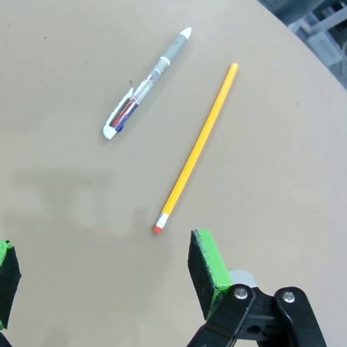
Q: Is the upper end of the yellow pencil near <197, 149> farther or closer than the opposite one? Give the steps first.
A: Ends: upper <235, 63>; lower <154, 232>
Axis, lower to upper (right, down, forward): (0.44, -0.85, 0.28)
Result: farther
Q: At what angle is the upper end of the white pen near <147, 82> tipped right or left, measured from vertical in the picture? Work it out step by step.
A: Ends: upper <191, 28>; lower <104, 136>
Result: right by 39 degrees
